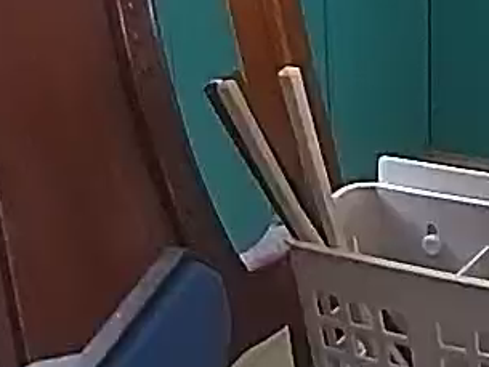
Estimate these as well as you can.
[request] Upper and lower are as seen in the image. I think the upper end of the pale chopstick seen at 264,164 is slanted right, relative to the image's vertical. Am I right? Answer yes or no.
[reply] No
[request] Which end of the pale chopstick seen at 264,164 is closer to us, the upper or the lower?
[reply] The upper end
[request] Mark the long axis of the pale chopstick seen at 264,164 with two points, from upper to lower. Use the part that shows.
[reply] 218,78 and 313,249
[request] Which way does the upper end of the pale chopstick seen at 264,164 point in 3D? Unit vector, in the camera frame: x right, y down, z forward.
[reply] x=-0.46, y=-0.79, z=-0.40
